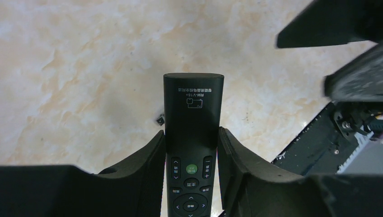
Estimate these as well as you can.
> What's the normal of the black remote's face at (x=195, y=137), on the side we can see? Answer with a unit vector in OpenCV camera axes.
[0.08, 0.36, -0.93]
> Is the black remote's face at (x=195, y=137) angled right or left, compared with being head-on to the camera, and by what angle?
6 deg right
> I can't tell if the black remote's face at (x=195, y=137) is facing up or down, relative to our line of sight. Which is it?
Down
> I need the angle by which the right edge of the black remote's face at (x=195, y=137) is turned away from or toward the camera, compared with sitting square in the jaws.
5 deg away from the camera
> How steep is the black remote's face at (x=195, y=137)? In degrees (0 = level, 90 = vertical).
22 deg
